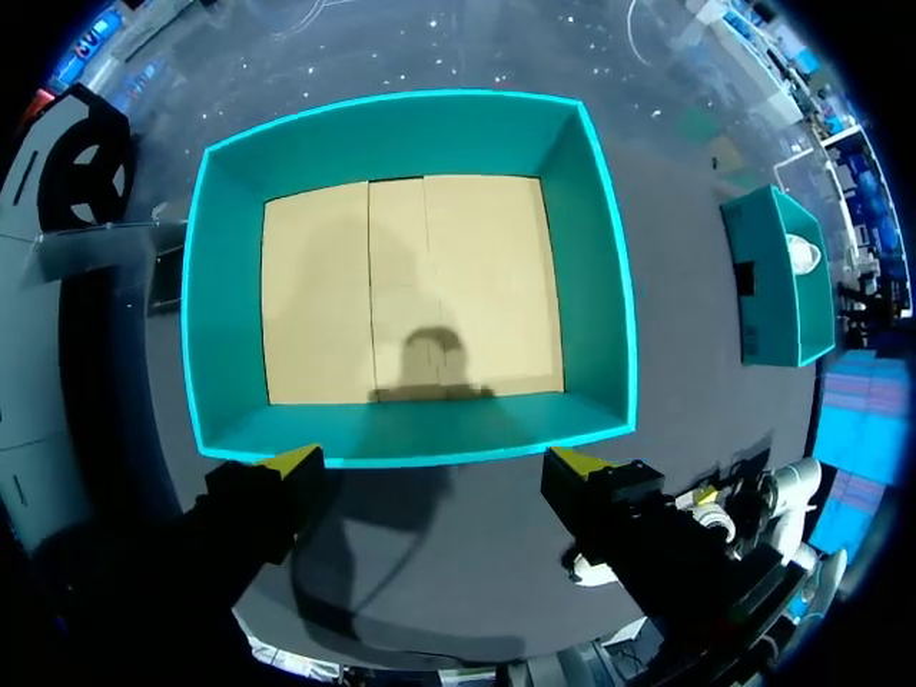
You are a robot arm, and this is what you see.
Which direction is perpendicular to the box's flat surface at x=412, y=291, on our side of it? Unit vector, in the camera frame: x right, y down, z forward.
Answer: (0.07, 0.02, -1.00)
